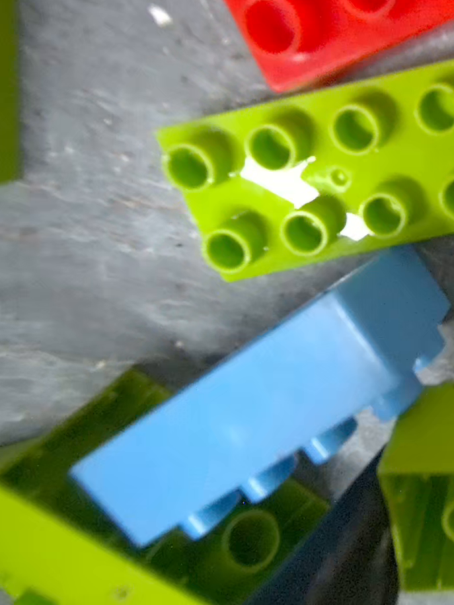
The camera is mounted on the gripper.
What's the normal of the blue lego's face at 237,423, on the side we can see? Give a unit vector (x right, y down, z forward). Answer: [-0.53, 0.44, -0.73]
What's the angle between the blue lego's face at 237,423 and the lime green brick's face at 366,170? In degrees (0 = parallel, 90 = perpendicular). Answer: 1°
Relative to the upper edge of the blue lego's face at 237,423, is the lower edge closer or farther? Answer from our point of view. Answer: farther
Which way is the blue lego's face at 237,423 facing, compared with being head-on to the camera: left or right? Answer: left
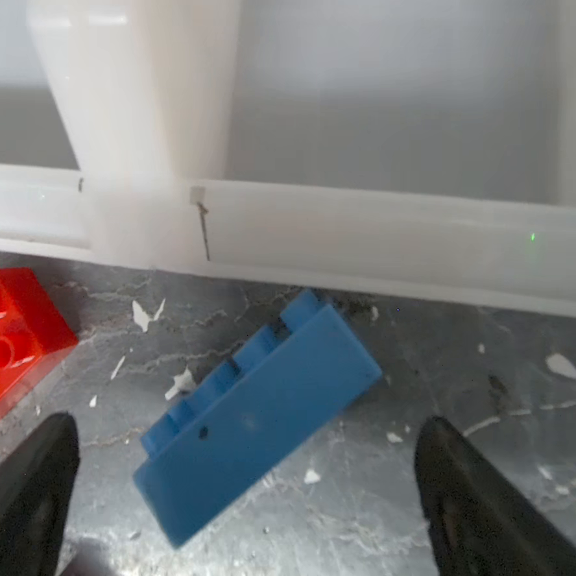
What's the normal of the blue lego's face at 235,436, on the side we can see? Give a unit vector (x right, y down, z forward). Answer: [-0.06, 0.13, -0.99]
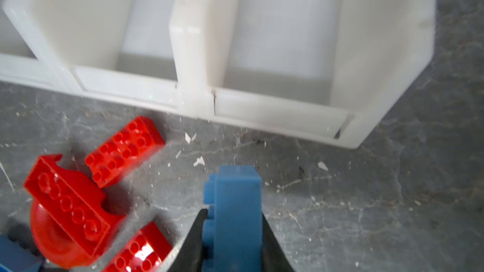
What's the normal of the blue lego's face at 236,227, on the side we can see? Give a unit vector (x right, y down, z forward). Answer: [0.09, -0.01, -1.00]
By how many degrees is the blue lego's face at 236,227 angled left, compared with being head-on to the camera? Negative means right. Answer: -4
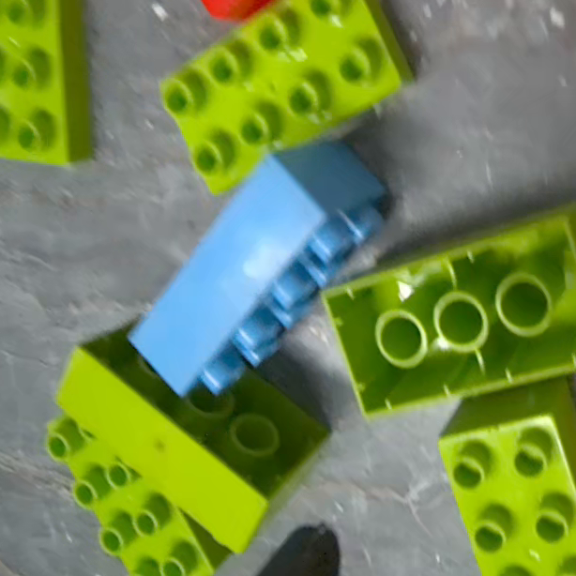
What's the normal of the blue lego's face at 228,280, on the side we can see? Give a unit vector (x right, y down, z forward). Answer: [-0.52, 0.31, -0.79]
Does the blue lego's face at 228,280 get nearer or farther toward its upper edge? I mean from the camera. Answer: nearer
